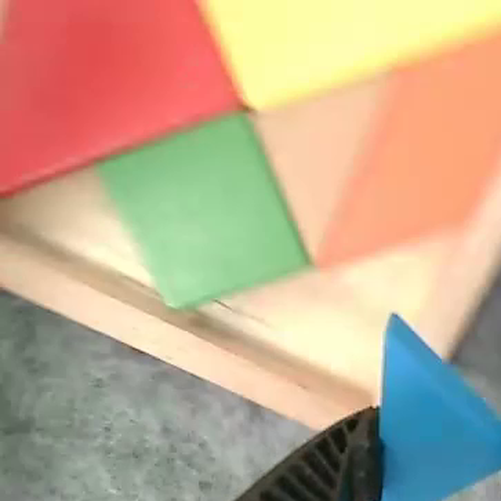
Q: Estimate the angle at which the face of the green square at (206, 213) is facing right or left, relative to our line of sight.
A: Left by 20°
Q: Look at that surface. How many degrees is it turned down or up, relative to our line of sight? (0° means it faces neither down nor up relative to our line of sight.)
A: Down by 11°
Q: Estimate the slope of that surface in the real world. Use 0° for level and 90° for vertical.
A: 2°
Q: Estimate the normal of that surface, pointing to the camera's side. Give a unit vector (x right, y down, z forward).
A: (-0.28, 0.24, -0.93)
